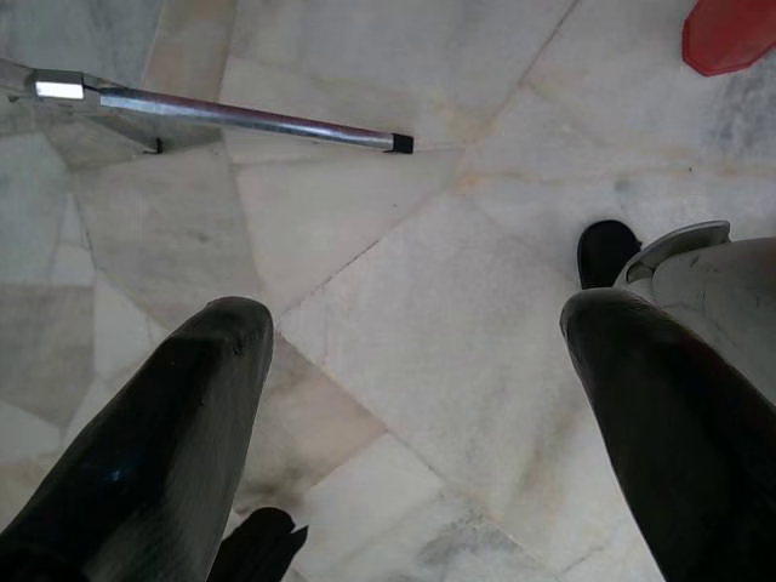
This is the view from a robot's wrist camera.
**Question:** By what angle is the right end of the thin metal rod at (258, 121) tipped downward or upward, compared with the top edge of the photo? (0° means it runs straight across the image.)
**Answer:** 9 degrees down

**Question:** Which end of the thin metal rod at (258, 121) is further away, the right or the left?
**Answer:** right

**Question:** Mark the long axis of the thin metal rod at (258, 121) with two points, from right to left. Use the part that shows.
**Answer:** (395, 142) and (98, 96)

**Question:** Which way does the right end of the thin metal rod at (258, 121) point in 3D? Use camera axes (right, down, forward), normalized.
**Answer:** [0.79, -0.07, 0.62]

